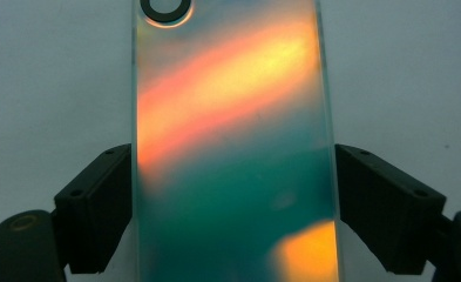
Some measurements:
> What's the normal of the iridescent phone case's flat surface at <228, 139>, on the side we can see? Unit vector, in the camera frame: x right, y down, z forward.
x=0.08, y=-0.12, z=-0.99
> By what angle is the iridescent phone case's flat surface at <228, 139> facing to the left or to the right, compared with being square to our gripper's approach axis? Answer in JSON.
{"direction": "right", "degrees": 1}
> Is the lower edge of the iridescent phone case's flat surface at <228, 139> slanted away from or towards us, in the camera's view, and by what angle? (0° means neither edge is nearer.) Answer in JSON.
{"direction": "towards", "degrees": 7}
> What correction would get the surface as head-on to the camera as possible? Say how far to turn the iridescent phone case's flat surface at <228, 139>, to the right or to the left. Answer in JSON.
{"turn": "left", "degrees": 4}
